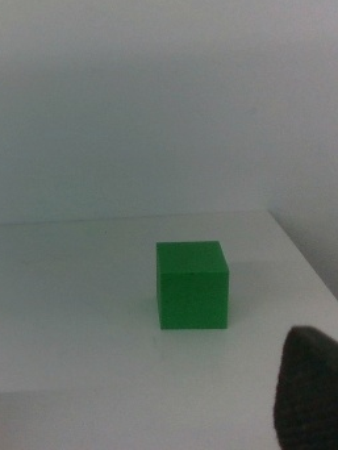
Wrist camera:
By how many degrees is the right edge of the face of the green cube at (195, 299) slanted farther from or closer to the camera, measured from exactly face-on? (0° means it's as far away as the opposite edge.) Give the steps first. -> Normal (right, down, forward): x=0.07, y=0.48, z=-0.88
Result: 7° farther
